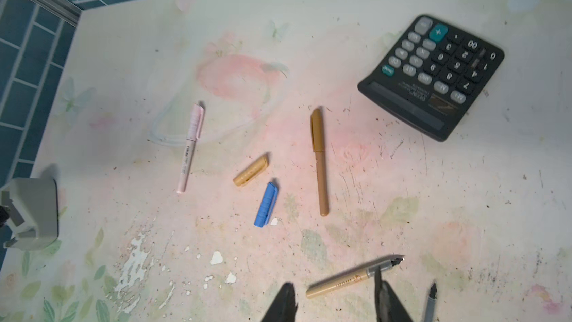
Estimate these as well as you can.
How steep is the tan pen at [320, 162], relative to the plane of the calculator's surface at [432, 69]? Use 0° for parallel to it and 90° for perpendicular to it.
5 degrees
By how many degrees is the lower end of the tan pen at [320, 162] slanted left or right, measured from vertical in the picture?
right by 5 degrees
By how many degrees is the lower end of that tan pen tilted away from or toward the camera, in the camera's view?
toward by 14 degrees
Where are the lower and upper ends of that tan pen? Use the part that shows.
[325, 216] and [315, 108]
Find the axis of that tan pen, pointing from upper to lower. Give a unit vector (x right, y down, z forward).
(0.06, 0.97, -0.25)
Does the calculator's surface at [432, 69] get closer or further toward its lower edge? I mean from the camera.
closer
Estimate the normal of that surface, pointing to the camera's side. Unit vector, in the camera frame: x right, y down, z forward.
(-0.37, -0.30, -0.88)
